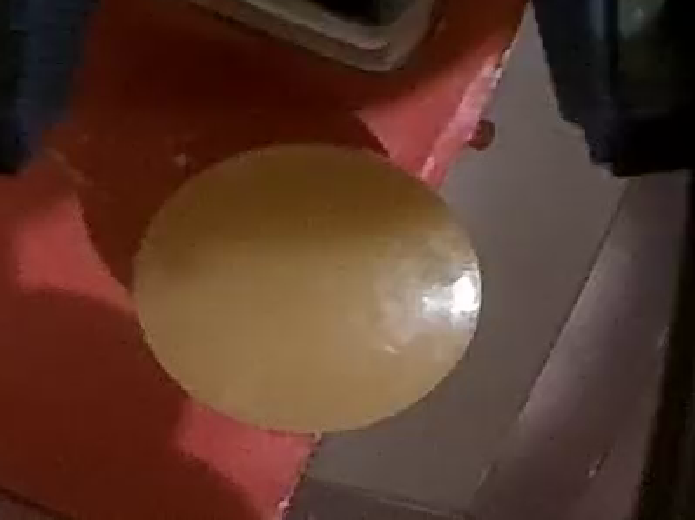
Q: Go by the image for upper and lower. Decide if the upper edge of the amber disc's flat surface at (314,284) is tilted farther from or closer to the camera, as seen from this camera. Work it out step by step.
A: Normal (right, down, forward): x=-0.01, y=0.36, z=-0.93
Result: closer to the camera
